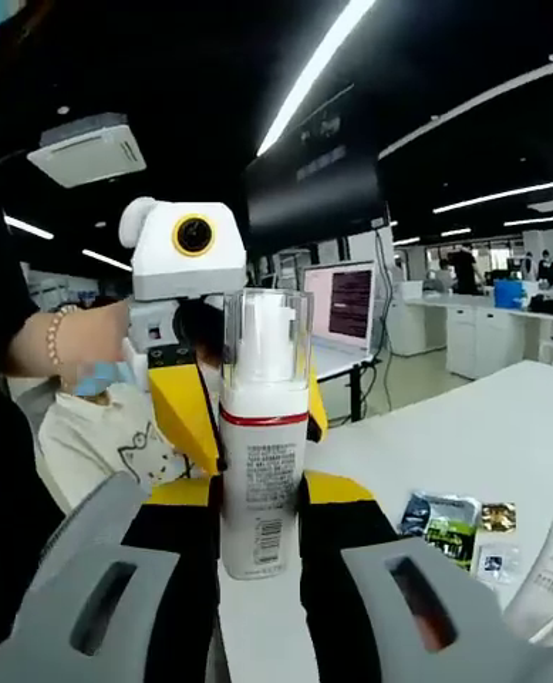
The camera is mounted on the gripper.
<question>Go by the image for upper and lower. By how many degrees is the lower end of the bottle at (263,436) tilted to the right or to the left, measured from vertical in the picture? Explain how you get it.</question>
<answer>Ends: lower (257,579); upper (268,290)
Result: 2° left</answer>
